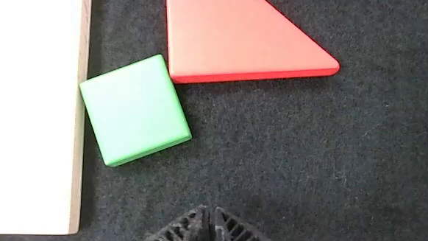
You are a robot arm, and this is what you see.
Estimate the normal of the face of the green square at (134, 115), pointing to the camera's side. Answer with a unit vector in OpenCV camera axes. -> (-0.08, -0.27, -0.96)
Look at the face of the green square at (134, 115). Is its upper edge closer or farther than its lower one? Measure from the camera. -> Farther.
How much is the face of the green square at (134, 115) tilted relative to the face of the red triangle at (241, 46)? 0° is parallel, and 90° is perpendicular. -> 2°.
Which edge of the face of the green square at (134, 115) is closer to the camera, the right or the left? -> The right edge.
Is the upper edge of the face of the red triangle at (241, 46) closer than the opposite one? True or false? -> False.
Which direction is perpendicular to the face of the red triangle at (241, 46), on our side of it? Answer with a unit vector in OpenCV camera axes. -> (-0.06, -0.30, -0.95)
